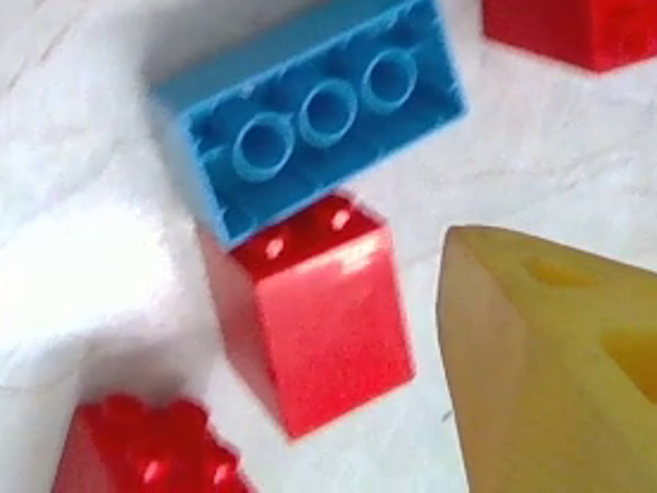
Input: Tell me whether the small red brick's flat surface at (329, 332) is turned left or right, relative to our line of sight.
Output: right
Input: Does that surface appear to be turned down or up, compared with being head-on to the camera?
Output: down
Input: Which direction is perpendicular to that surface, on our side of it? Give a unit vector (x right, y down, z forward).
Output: x=0.48, y=0.38, z=-0.79
